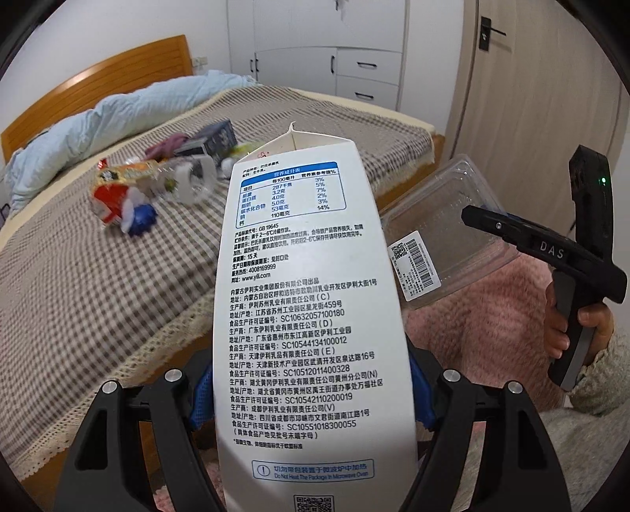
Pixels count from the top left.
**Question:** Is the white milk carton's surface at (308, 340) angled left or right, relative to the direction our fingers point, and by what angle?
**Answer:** 12 deg left

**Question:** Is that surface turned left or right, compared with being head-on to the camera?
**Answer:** Left

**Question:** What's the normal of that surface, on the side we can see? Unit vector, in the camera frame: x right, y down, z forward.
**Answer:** (-0.13, -0.45, -0.88)

